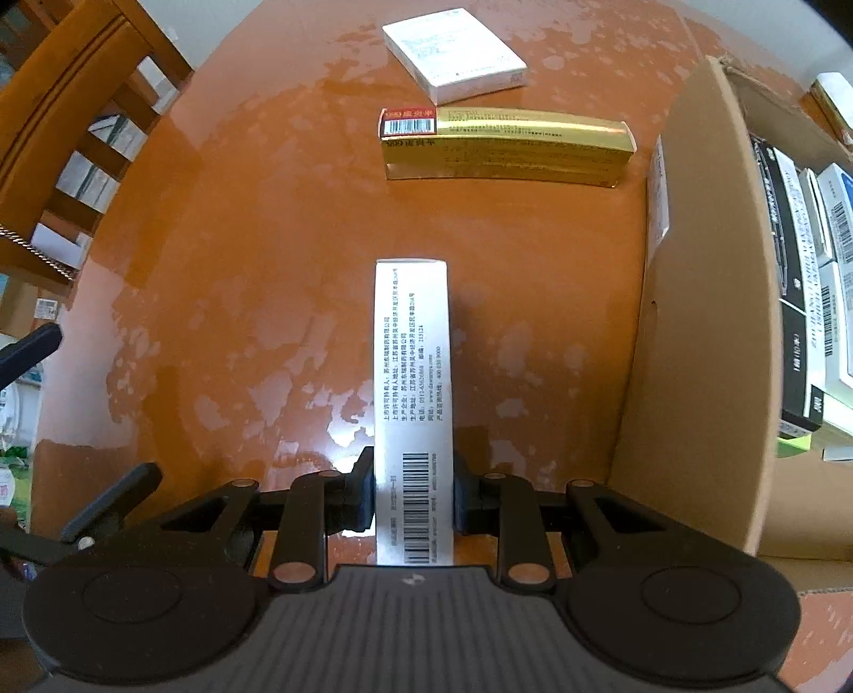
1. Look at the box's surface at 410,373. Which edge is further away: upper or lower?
the upper edge
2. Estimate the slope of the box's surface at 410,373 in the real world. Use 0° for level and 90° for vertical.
3°
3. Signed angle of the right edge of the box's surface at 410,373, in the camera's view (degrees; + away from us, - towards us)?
-2
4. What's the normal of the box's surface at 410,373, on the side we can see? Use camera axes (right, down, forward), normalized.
x=0.00, y=-0.24, z=-0.97
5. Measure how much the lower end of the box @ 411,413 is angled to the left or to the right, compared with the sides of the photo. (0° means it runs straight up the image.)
0°
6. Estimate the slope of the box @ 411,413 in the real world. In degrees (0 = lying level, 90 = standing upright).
1°
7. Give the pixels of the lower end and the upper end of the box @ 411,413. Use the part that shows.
412,566 and 410,259
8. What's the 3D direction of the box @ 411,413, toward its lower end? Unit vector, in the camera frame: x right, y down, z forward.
x=0.01, y=0.97, z=-0.22
